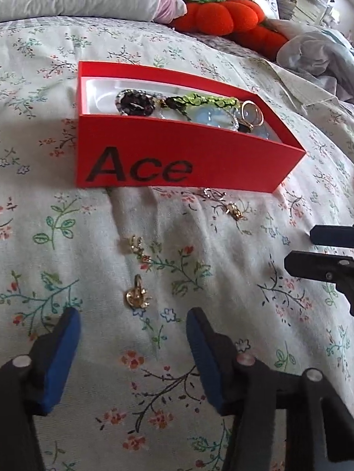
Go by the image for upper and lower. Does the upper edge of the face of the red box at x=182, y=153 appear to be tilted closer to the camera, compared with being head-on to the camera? Yes.
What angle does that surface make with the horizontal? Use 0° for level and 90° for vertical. 89°.
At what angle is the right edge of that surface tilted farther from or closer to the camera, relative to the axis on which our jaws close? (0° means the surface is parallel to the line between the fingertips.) 10° farther.
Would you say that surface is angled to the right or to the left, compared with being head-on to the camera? Right.
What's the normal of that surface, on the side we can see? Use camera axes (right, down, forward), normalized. (0.25, 0.86, -0.45)
